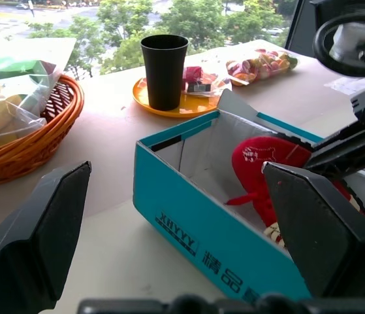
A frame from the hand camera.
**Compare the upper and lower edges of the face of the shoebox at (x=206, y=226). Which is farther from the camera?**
Lower

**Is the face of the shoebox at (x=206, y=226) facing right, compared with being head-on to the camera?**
No

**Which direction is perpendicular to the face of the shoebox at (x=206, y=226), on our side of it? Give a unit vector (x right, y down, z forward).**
(-0.66, 0.34, -0.67)

